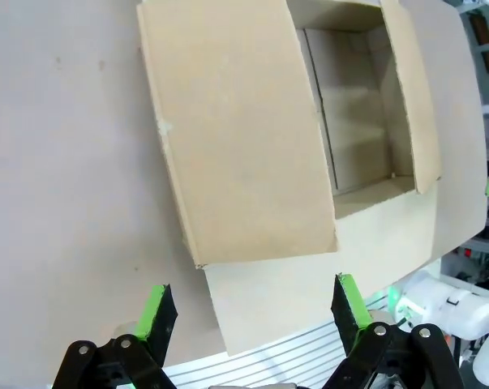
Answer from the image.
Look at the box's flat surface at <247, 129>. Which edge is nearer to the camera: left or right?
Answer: the right edge
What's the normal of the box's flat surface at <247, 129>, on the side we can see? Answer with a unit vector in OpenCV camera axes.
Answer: (-0.25, 0.22, -0.94)
